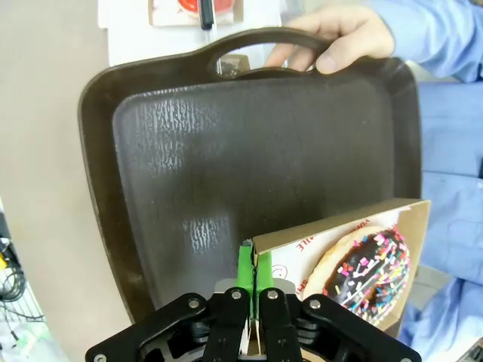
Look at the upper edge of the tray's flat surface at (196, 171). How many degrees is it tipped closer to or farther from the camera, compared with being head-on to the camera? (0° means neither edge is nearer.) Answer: 3° closer to the camera
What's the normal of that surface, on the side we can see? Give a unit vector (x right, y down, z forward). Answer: (0.20, 0.08, -0.98)
